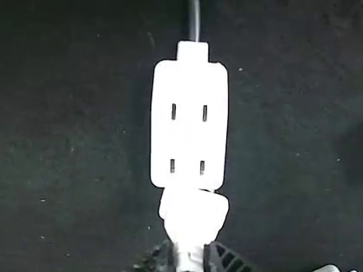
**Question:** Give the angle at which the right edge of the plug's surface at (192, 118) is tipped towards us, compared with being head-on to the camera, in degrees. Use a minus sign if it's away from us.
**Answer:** 0

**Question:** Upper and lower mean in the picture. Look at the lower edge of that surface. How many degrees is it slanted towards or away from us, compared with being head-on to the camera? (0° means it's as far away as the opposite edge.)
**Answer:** Towards by 7 degrees.

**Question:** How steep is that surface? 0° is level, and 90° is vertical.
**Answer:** 22 degrees.

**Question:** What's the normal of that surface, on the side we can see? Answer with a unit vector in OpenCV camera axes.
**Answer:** (-0.02, -0.09, -1.00)

